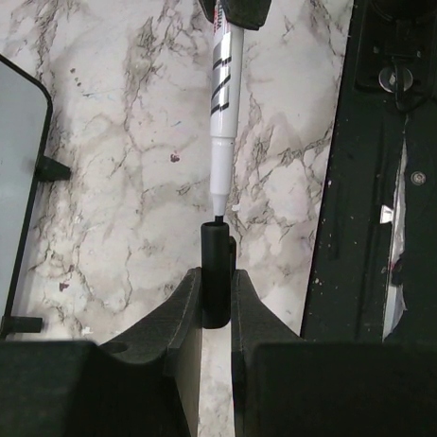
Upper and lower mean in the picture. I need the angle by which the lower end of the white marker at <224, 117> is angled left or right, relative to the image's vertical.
left by 3 deg
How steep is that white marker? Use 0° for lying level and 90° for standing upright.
33 deg
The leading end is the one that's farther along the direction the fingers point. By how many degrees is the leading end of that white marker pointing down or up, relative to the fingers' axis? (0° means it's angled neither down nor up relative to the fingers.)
up by 59 deg
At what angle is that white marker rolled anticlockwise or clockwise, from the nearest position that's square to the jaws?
clockwise by 5 deg
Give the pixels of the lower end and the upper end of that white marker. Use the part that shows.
<218, 217> and <230, 1>
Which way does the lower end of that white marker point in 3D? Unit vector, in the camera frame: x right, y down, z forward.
(-0.05, 0.96, 0.29)
